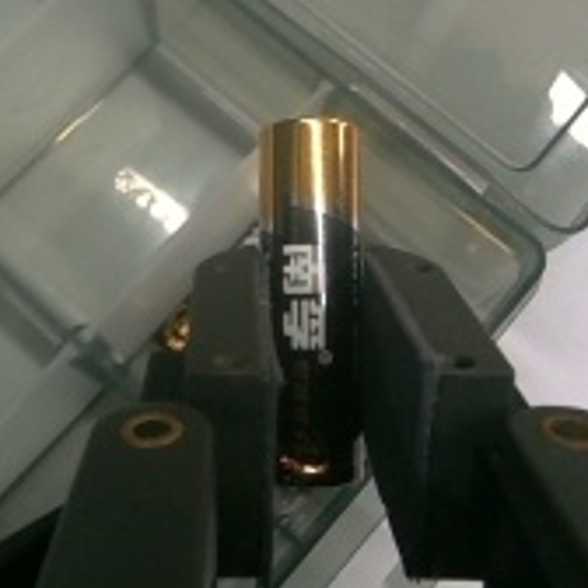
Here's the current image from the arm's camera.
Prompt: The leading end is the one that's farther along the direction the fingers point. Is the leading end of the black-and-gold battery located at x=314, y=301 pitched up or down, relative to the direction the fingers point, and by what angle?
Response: 70 degrees up

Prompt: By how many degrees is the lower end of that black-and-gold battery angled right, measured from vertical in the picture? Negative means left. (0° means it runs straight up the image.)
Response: 2

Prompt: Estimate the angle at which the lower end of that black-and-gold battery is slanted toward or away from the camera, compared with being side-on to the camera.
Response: 1 degree toward the camera

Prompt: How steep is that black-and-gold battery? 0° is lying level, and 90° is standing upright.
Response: 10 degrees

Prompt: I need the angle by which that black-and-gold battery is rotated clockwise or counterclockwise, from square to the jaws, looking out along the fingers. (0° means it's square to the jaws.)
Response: 2 degrees counterclockwise

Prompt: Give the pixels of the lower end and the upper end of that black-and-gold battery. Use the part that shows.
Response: x=320, y=484 and x=309, y=119

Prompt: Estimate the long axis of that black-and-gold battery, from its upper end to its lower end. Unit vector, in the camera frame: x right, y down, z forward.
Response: (0.03, 1.00, -0.02)

